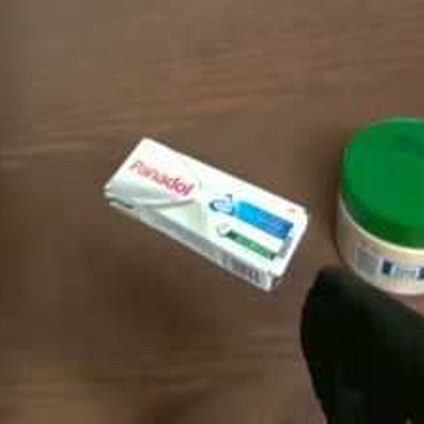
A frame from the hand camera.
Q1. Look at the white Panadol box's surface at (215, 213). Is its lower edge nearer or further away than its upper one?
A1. Nearer

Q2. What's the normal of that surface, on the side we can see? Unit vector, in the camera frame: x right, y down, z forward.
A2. (-0.11, -0.51, -0.86)

